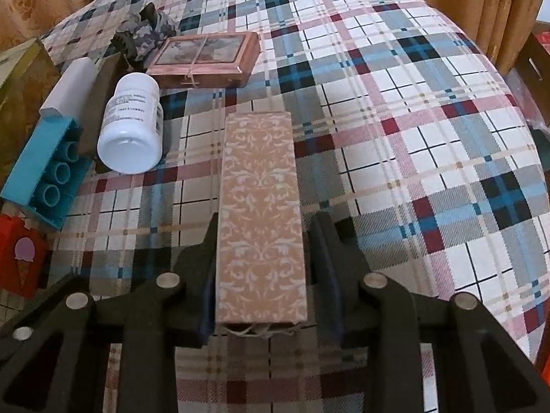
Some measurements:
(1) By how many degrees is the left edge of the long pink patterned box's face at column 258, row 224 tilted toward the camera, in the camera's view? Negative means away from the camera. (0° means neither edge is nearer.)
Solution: -8
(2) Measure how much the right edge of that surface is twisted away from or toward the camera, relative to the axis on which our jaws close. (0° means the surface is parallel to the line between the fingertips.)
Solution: 6 degrees toward the camera
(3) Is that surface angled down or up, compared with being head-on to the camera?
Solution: up
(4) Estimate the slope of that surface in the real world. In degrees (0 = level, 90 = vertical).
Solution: 8 degrees
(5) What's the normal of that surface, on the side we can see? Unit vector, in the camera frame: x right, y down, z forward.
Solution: (-0.08, -0.47, -0.88)
